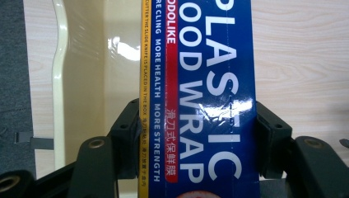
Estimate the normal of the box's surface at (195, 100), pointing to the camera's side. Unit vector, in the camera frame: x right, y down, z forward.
(0.06, -0.14, -0.99)
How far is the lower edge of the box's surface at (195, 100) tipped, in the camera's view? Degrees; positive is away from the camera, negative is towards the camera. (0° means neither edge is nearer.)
-8
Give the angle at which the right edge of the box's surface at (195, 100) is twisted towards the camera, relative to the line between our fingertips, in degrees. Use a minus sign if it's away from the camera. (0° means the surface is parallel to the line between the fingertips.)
-3
